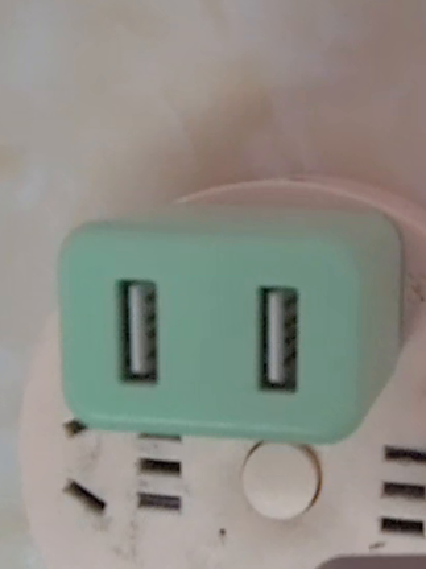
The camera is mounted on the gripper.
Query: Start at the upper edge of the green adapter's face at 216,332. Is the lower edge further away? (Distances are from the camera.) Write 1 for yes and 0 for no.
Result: 1
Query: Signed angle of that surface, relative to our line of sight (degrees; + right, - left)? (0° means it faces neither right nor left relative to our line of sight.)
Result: -18
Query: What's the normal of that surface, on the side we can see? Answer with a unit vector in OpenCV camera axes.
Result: (-0.31, 0.13, -0.94)
